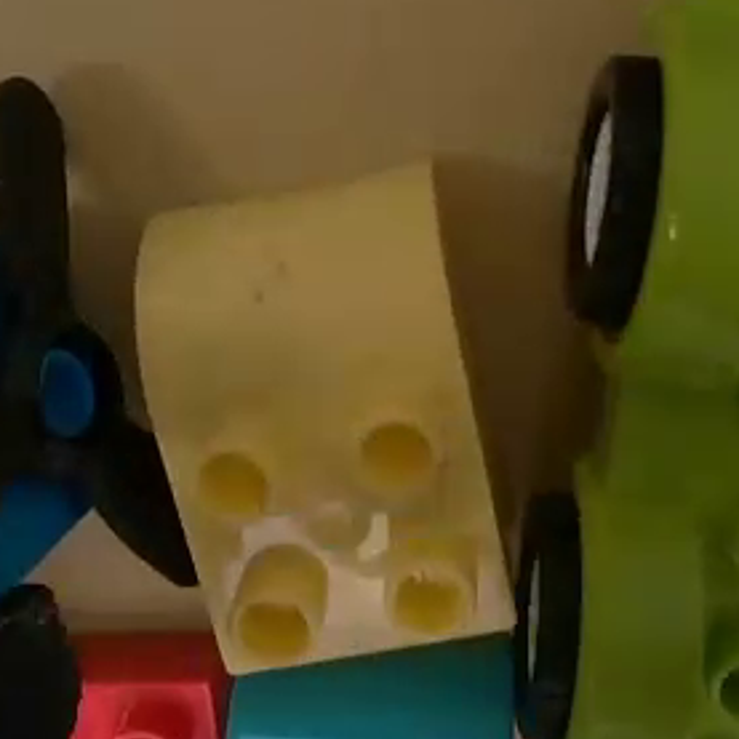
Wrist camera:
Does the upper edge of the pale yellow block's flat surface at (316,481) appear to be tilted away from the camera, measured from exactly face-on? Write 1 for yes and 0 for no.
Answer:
0
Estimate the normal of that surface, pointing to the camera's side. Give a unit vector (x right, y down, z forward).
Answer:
[-0.06, 0.29, -0.95]
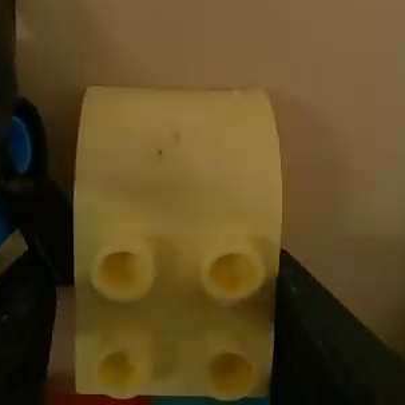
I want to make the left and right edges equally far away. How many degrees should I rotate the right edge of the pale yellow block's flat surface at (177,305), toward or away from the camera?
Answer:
Turn it 4° toward the camera
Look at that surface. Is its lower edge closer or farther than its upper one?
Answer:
Farther
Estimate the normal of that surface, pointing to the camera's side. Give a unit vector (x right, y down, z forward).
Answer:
[0.11, 0.30, -0.95]
